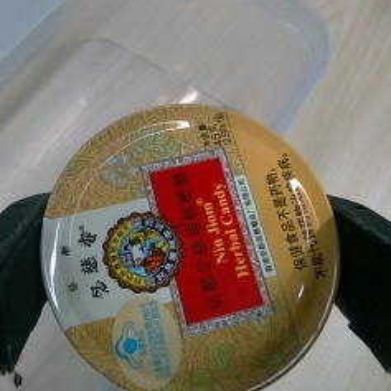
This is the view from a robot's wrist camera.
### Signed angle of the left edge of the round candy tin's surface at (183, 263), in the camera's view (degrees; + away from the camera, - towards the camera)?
-6

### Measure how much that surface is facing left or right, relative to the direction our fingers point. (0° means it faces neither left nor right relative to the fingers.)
1° right

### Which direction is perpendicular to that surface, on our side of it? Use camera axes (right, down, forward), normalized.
[0.14, -0.18, -0.97]

